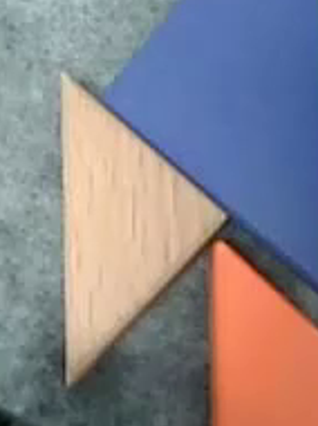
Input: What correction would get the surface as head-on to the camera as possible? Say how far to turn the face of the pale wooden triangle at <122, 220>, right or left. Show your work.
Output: Normal (right, down, forward): [0.14, -0.22, -0.96]
Result: turn it left by 6°
